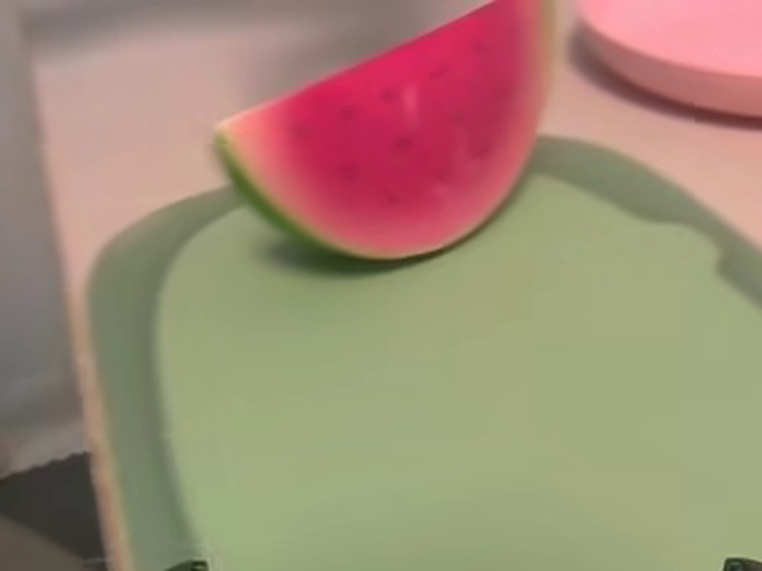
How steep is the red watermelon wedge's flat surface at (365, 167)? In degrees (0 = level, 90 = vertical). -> 73 deg
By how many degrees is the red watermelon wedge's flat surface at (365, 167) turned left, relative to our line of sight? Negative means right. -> -28
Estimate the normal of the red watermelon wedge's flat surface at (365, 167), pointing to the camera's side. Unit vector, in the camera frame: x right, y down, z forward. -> [0.49, 0.16, -0.86]
